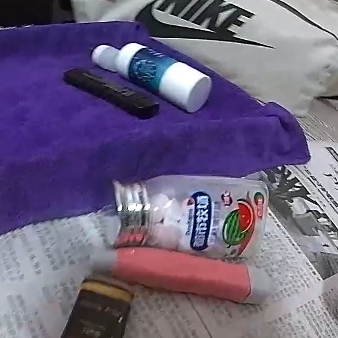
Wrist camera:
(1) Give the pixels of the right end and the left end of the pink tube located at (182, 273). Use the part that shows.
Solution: (272, 292) and (90, 257)
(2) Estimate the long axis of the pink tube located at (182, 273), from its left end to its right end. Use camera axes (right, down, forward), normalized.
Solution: (0.97, 0.18, 0.19)
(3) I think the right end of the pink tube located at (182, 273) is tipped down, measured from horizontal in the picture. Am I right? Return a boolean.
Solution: true
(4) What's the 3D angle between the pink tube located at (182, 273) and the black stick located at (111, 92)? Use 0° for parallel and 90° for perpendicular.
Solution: 37°
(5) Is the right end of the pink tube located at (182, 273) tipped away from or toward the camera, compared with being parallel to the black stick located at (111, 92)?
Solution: away from the camera
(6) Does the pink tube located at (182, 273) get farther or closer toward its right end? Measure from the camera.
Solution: farther
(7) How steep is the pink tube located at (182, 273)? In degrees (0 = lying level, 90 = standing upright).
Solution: 1°
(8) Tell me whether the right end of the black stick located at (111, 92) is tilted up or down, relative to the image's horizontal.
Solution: down
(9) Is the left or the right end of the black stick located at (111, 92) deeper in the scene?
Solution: the left end
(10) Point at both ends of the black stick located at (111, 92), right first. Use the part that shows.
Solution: (156, 115) and (65, 71)
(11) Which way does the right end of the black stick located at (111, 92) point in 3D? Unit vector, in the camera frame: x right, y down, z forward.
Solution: (0.79, 0.52, -0.32)
